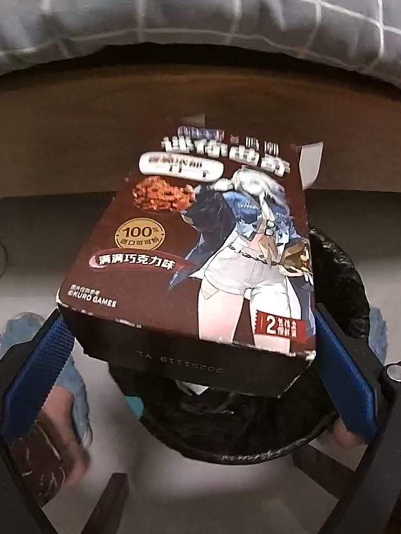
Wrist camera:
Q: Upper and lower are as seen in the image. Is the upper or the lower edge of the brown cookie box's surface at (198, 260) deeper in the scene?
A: upper
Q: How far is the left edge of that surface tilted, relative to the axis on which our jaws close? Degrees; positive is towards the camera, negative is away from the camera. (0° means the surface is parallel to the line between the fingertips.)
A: 3
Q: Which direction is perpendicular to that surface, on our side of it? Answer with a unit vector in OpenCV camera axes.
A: x=0.09, y=-0.63, z=-0.77
